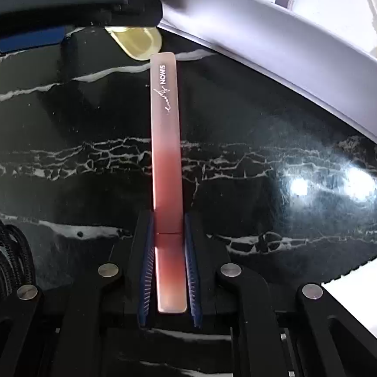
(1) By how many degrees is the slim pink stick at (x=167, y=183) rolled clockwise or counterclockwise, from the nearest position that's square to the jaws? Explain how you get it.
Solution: Ends: upper (x=163, y=53); lower (x=172, y=313)
Axis, lower to upper (right, down, forward): [-0.05, -1.00, 0.07]
Fingers: [-0.07, -0.40, 0.91]
Result: 2° counterclockwise.
